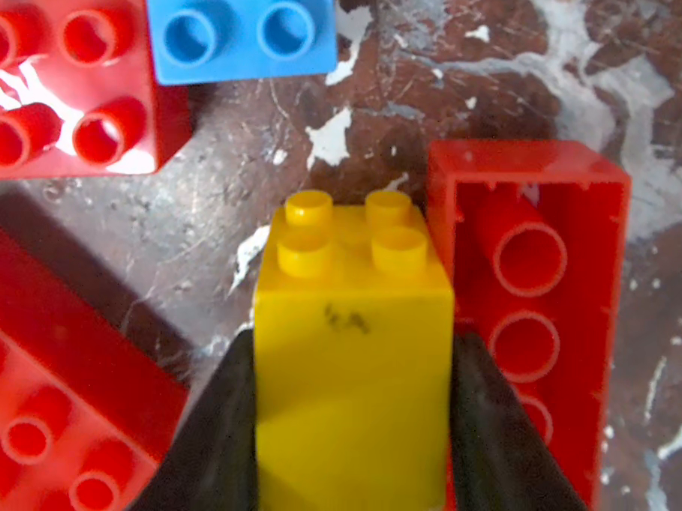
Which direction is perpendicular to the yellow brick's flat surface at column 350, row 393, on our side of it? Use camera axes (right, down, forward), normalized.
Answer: [0.03, 0.45, -0.89]
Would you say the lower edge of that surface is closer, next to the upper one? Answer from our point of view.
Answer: no
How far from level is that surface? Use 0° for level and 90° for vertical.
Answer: 3 degrees
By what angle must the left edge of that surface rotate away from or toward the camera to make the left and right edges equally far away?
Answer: turn it 3 degrees away from the camera
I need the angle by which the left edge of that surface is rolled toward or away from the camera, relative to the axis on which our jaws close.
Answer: 2 degrees toward the camera
